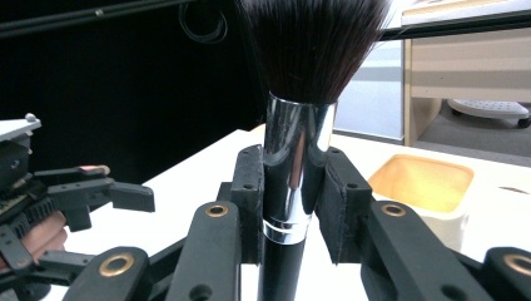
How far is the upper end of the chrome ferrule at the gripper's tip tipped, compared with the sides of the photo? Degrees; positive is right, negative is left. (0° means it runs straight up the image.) 8
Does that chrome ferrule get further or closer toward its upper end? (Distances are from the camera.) closer
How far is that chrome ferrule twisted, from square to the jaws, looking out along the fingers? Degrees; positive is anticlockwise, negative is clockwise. -4
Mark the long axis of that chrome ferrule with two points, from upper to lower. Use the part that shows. (x=301, y=99) and (x=281, y=243)
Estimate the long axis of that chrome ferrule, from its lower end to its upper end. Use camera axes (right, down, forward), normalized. (0.08, -0.90, -0.43)
